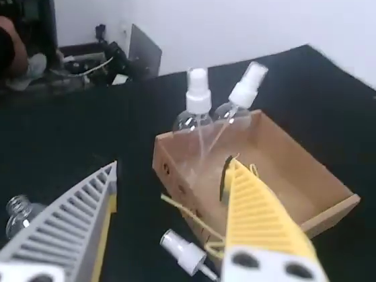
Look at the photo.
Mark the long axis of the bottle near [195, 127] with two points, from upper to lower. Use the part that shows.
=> [201, 68] and [190, 185]
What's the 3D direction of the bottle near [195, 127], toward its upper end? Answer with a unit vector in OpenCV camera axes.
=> (0.04, -0.54, -0.84)
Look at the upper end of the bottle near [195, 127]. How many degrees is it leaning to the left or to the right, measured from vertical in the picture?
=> 5 degrees right.
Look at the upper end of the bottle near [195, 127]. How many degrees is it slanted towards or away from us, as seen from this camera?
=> 57 degrees towards.
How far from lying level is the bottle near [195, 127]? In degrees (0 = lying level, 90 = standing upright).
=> 75 degrees.
